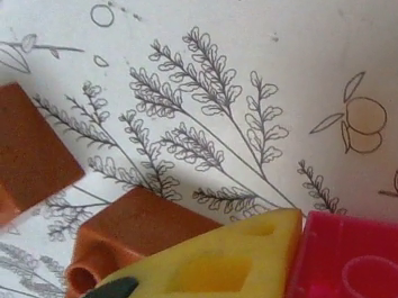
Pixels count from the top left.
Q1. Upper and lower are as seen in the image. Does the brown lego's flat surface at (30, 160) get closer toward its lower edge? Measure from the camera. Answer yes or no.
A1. yes

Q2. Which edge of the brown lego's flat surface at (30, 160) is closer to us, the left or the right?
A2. the left edge

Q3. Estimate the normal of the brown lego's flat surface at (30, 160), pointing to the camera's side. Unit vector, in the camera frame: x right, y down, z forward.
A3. (0.55, -0.32, -0.77)

